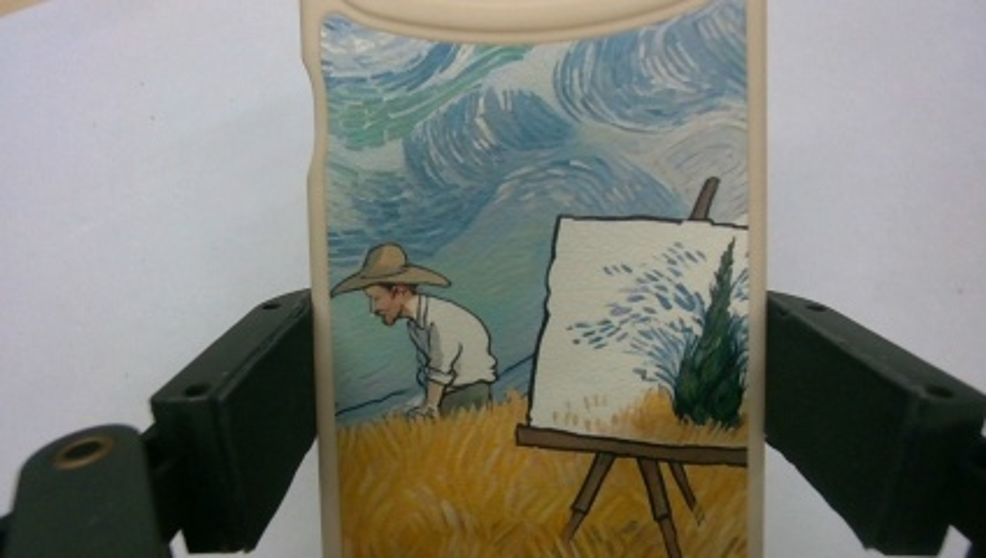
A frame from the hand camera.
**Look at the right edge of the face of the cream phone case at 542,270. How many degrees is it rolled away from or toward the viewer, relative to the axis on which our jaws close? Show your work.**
Normal (right, down, forward): x=-0.04, y=0.02, z=-1.00
Line between the fingertips: x=1.00, y=0.00, z=0.00
Result: toward by 2°

